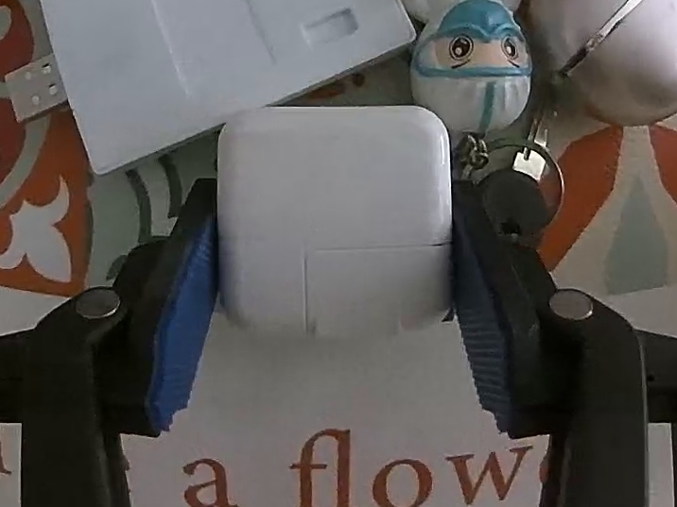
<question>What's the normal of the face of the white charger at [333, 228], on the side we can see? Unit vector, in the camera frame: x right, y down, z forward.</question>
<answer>[0.05, 0.09, -0.99]</answer>
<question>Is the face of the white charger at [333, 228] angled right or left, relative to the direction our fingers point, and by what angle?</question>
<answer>2° right</answer>
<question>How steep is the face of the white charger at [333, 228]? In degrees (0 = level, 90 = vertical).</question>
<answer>1°</answer>
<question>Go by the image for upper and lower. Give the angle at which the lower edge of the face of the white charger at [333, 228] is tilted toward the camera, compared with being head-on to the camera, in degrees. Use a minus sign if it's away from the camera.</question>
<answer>-3</answer>
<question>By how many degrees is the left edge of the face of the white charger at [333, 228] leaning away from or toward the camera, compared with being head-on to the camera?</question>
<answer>3° toward the camera</answer>
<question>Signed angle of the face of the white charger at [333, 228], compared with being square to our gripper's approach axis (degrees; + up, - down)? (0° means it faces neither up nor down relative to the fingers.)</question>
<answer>30</answer>
